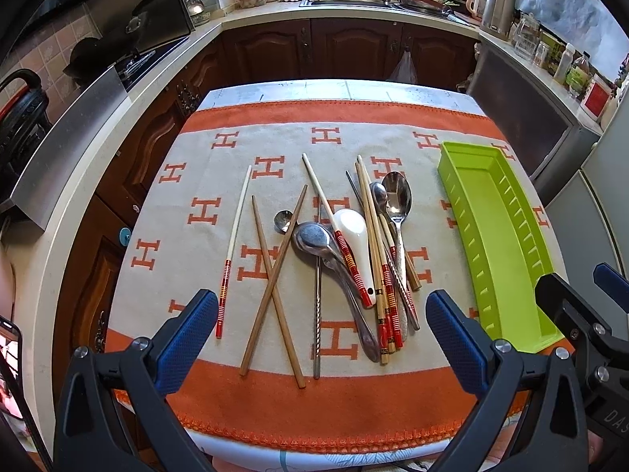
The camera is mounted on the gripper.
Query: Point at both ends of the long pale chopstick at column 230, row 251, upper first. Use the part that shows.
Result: column 250, row 164 and column 217, row 338
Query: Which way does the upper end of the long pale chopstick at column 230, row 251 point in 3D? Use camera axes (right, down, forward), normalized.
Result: x=0.03, y=-0.88, z=0.47
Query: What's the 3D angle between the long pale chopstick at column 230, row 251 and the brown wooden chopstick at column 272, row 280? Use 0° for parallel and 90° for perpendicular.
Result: 14°
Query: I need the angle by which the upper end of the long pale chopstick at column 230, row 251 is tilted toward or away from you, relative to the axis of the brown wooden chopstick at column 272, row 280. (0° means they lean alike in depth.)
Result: 8° away
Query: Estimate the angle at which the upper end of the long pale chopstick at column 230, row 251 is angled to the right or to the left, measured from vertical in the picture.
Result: 11° right
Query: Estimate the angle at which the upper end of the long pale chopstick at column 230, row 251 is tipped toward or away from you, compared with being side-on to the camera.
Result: 25° away
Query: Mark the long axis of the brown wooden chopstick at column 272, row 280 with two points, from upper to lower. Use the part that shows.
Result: column 307, row 184 and column 241, row 375
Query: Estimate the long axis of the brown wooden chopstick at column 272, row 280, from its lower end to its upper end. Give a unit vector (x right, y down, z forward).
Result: x=0.27, y=-0.87, z=0.42
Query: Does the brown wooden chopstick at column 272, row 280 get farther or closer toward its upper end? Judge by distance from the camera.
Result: Farther
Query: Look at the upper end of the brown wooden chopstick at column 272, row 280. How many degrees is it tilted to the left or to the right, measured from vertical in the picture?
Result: 19° right
